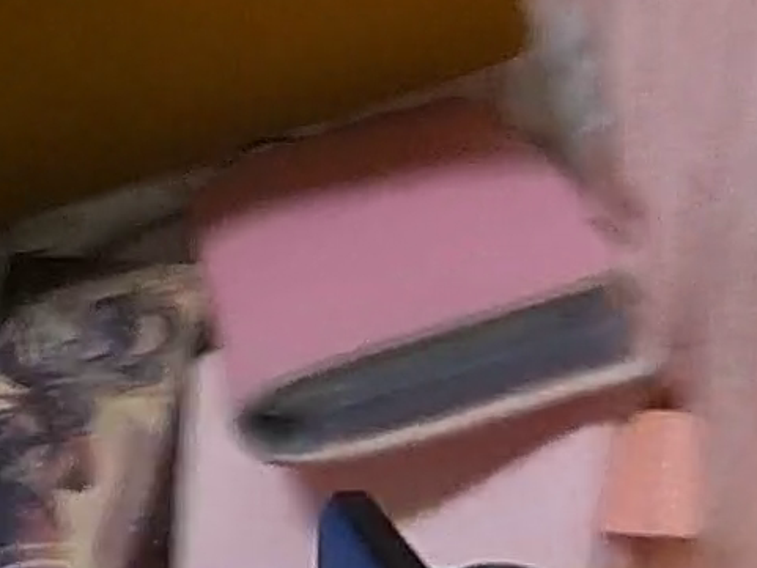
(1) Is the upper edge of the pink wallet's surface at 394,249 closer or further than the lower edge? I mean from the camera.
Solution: further
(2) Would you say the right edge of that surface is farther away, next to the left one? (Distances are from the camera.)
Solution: no
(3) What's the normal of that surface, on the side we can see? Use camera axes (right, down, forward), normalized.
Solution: x=-0.27, y=-0.78, z=-0.56
